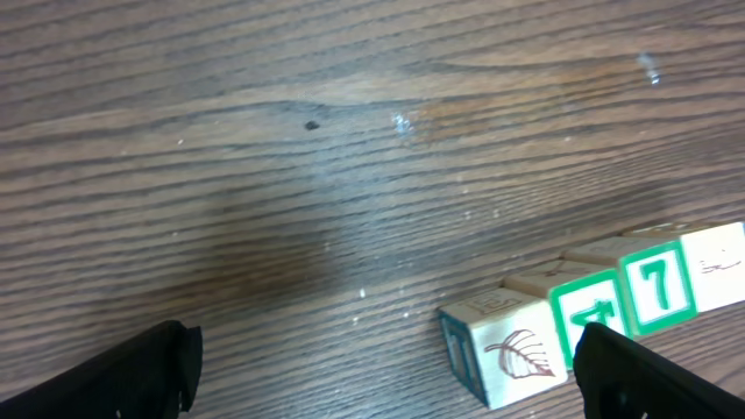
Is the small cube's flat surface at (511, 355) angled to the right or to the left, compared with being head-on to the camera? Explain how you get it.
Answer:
Normal (right, down, forward): [0.18, -0.05, -0.98]
Result: right
